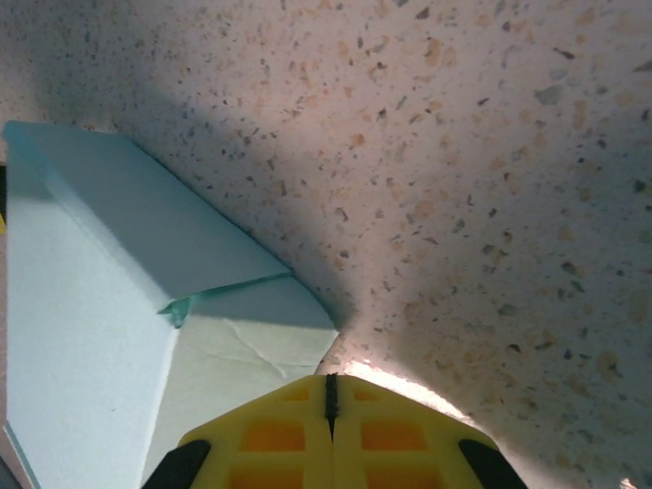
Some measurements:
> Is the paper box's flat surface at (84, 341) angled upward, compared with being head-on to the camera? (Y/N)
N
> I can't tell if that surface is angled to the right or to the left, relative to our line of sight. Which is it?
left
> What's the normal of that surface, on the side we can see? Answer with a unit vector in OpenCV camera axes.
[-0.60, 0.15, -0.79]
